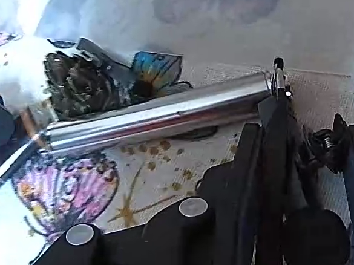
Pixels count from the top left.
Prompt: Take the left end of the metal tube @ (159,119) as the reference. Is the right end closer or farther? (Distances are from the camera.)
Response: Closer.

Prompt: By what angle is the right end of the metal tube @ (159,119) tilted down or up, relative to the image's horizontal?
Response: 13 degrees up.

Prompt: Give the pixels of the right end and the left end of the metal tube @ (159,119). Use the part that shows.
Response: (276,89) and (43,145)

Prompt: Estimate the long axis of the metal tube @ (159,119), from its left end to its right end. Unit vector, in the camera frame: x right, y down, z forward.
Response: x=0.93, y=-0.23, z=-0.29

